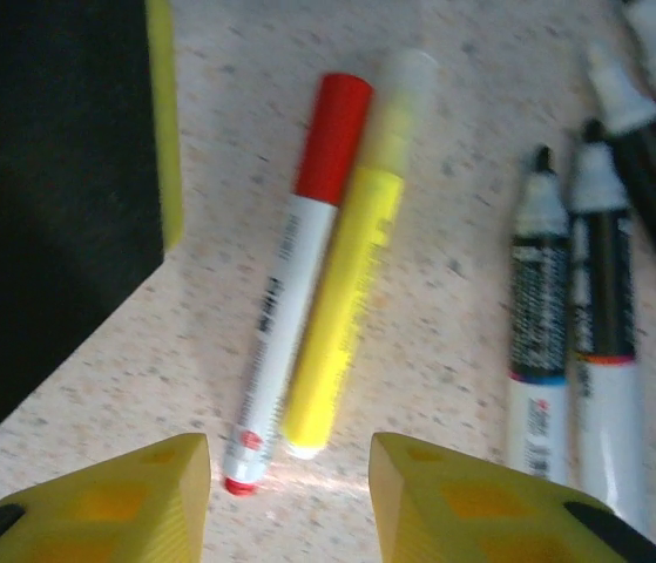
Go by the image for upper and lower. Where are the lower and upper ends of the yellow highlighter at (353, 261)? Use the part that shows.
(297, 457) and (412, 48)
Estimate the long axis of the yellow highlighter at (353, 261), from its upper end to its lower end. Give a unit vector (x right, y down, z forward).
x=-0.26, y=0.96, z=0.08
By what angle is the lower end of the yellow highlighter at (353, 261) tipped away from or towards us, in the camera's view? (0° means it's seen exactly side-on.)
2 degrees away from us
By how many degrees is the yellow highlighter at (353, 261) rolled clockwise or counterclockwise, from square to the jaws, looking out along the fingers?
16 degrees clockwise
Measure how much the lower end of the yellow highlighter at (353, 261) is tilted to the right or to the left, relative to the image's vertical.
16 degrees to the left
